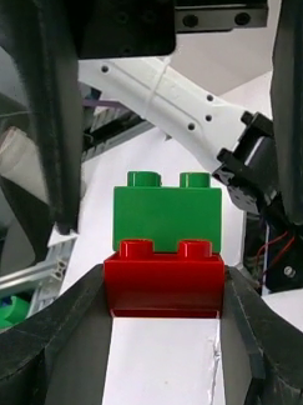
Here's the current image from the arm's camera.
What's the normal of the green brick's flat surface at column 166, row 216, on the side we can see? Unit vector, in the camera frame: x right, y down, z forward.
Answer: [-0.06, 0.03, -1.00]
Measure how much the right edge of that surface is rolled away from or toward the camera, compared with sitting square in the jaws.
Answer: away from the camera by 1 degree
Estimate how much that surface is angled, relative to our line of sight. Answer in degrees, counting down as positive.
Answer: 3
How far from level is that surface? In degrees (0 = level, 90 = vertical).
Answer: 57 degrees
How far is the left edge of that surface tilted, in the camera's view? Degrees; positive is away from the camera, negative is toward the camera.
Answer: 2
